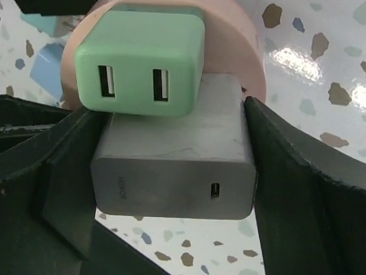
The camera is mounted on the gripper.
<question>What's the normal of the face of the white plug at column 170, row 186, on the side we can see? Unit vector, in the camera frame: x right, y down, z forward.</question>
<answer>x=-0.04, y=0.62, z=-0.79</answer>
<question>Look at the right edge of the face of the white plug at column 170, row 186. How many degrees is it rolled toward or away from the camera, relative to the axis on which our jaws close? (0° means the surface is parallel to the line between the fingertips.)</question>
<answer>3° toward.</answer>
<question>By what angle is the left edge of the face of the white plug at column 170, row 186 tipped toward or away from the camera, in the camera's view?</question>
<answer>6° away.</answer>
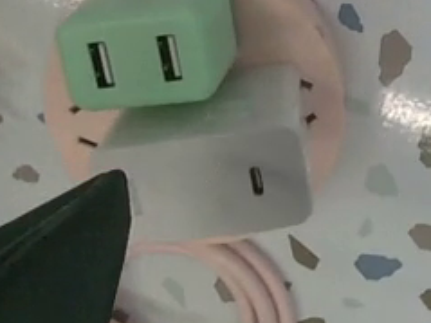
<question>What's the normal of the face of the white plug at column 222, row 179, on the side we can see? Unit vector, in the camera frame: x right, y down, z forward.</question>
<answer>x=-0.13, y=0.39, z=-0.91</answer>
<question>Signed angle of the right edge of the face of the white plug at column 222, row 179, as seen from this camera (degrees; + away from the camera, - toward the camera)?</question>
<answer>-8</answer>
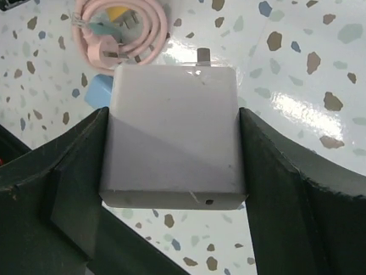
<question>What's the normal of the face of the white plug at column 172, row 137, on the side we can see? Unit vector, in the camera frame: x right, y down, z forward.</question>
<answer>x=0.01, y=-0.31, z=-0.95</answer>
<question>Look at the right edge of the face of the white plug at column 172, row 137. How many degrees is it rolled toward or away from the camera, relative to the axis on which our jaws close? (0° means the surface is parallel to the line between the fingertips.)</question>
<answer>1° toward.</answer>
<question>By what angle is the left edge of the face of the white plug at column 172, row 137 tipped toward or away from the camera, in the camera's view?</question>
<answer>1° away.</answer>
